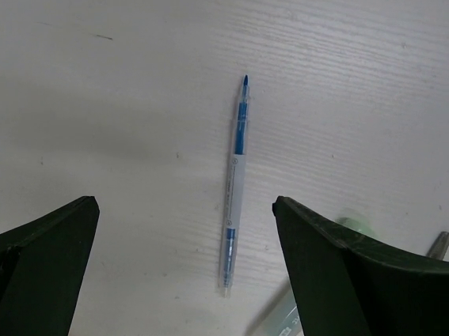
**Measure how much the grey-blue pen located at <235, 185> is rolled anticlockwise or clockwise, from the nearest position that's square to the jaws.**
6 deg clockwise.

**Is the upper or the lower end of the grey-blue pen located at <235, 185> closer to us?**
Upper.

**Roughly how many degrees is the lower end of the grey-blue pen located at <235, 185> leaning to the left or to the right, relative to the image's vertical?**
6 deg left.

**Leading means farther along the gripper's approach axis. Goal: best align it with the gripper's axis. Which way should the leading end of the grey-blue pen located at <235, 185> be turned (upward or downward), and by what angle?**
Turn it 52 deg down.

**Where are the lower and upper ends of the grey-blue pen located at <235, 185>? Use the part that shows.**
<223, 296> and <246, 76>

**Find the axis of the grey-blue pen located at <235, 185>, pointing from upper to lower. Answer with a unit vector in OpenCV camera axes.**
[-0.09, 0.97, 0.22]

